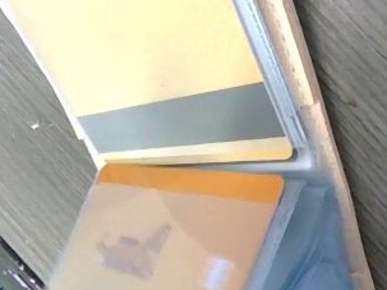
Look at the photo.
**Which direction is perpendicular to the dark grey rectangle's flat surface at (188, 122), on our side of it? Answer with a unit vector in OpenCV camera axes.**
x=-0.68, y=0.43, z=-0.60

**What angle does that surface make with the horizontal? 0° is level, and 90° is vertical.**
3°.

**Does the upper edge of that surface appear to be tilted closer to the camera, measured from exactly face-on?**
Yes.

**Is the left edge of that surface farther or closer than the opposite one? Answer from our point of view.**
Farther.

